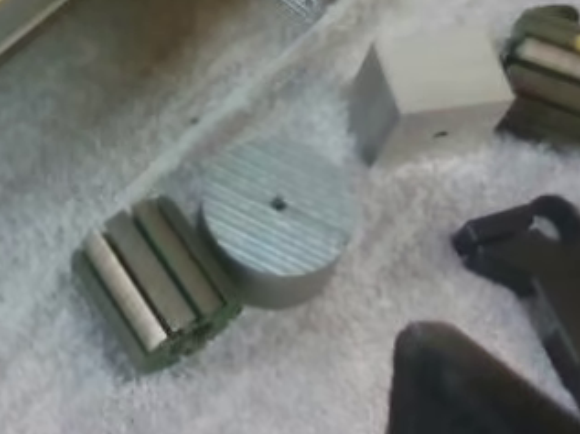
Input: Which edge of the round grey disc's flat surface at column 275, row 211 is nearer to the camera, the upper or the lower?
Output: The lower edge.
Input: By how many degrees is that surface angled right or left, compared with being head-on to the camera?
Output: 14 deg right.
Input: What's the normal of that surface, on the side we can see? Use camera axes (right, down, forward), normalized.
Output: [0.22, -0.44, -0.87]
